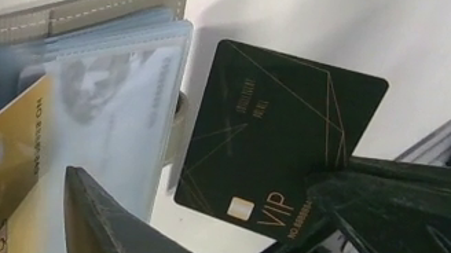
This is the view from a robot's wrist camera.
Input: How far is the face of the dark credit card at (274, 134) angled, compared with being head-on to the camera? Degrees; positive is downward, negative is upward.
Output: 31
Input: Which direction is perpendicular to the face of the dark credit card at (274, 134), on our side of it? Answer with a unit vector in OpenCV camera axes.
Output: [-0.21, 0.49, -0.84]
